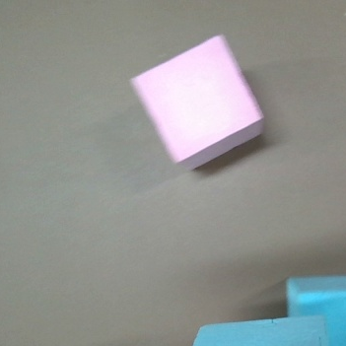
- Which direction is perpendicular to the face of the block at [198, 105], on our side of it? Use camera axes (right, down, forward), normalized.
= [-0.18, -0.04, -0.98]
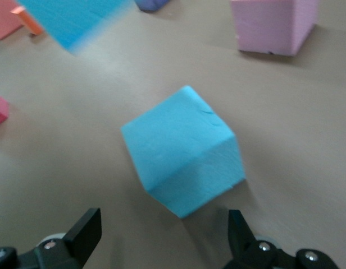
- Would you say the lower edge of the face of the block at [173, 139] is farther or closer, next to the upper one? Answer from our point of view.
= closer
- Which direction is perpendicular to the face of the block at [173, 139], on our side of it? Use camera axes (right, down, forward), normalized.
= [-0.37, -0.55, -0.75]
